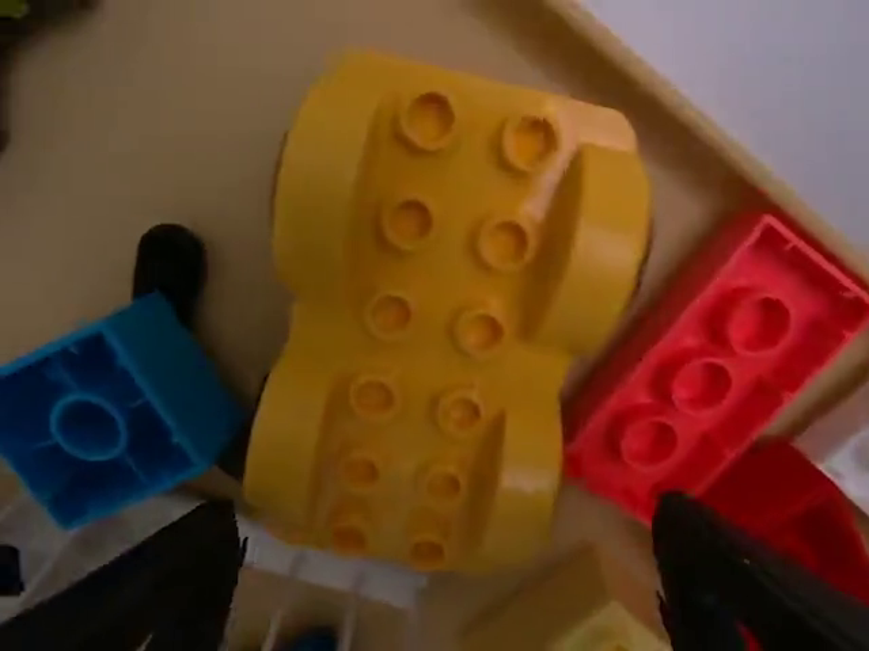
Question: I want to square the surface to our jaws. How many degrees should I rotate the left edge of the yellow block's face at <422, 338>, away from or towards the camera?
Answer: Turn it 1° away from the camera.

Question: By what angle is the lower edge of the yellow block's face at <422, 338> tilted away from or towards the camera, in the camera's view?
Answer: 19° away.

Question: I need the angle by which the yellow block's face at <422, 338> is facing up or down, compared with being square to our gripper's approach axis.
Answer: 8° up.

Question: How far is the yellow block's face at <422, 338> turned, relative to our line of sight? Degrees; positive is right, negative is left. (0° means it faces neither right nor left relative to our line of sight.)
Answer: -2

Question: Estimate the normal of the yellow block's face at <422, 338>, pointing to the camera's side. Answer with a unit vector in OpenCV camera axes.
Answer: x=0.00, y=0.30, z=-0.95

